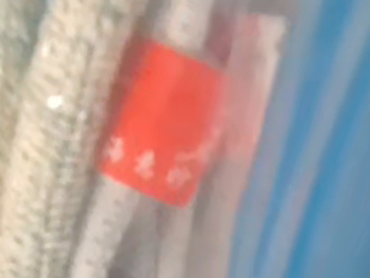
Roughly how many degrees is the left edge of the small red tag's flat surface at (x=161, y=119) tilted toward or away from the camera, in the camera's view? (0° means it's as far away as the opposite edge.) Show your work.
Normal (right, down, forward): x=-0.25, y=0.15, z=-0.96
Result: away from the camera by 16 degrees
